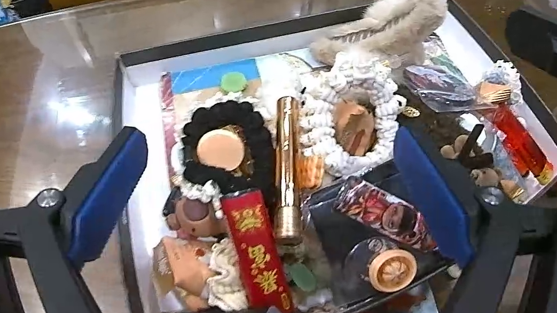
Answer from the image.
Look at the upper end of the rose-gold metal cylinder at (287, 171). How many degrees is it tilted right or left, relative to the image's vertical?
1° left
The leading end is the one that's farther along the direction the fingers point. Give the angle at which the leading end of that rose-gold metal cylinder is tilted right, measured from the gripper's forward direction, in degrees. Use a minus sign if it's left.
1
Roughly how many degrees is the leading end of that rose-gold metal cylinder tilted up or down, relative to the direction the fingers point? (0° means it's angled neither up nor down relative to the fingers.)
25° up
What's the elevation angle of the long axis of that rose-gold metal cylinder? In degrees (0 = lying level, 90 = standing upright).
4°
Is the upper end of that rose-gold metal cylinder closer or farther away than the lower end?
Farther away
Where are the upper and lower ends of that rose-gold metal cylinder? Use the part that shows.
(285, 96) and (288, 245)
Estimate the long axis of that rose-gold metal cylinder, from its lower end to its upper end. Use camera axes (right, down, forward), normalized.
(0.00, -0.87, 0.48)
